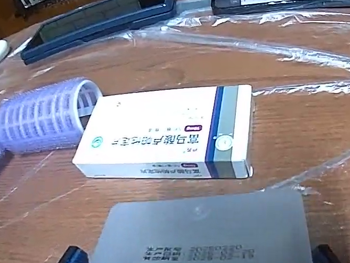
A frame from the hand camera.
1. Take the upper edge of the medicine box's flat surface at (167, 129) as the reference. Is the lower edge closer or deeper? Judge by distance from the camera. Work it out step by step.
Normal (right, down, forward): x=-0.29, y=-0.61, z=-0.74
Result: closer
